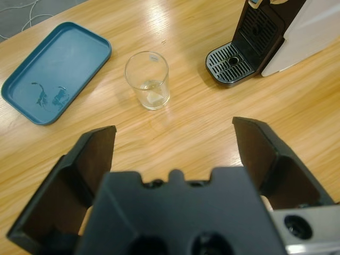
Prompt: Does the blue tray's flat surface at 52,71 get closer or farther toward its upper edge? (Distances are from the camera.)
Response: Farther.

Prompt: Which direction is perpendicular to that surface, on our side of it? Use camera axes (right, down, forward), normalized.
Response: [-0.06, -0.29, -0.96]

